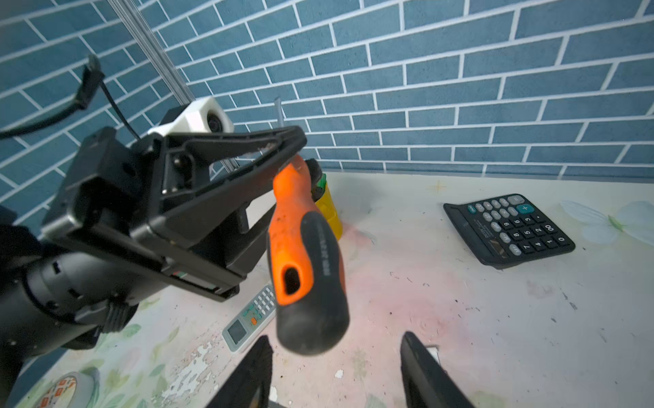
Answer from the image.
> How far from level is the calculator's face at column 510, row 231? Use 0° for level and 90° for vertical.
7°
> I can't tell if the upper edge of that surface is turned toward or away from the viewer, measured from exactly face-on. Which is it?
Away
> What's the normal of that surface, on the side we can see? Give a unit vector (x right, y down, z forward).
[-0.17, -0.73, -0.66]
